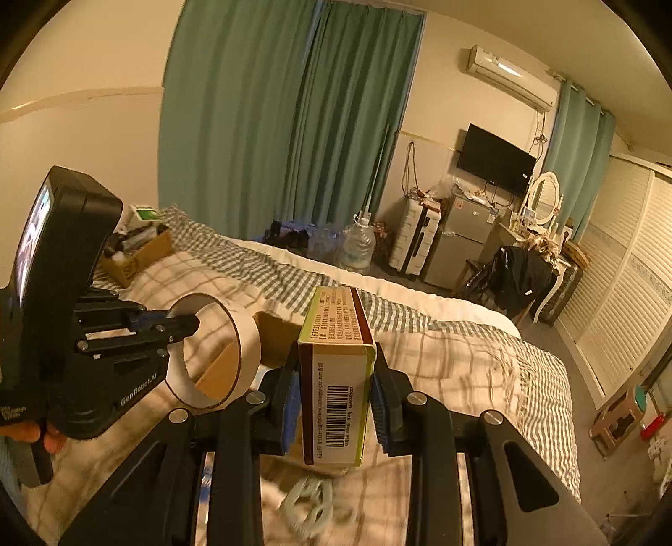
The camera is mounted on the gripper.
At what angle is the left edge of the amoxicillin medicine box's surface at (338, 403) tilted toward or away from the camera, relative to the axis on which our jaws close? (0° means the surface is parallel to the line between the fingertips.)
0°.
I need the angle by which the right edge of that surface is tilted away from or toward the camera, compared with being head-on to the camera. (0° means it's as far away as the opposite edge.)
0°.
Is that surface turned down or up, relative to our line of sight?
Down.
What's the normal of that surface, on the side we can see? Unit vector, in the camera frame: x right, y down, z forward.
[0.00, 0.09, -1.00]
